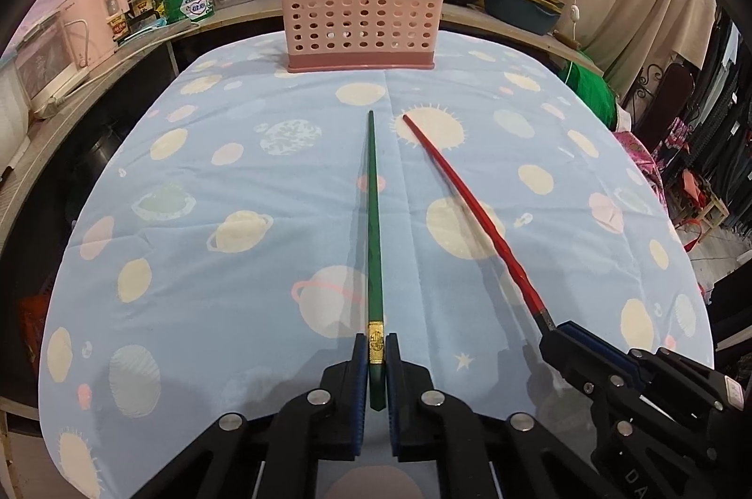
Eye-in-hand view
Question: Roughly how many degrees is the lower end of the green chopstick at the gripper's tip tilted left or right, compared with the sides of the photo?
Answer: Right by 1°

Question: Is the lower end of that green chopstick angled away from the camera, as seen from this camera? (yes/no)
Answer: No

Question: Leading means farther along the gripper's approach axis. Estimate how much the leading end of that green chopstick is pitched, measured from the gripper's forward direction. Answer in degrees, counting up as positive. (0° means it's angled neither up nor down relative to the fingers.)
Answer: 40

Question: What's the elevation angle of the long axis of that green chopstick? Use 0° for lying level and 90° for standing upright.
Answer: 6°

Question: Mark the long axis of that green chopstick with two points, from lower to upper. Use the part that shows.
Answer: <378, 410> and <370, 111>

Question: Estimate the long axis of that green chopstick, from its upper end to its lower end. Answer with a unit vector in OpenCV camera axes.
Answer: (0.02, 0.79, -0.61)

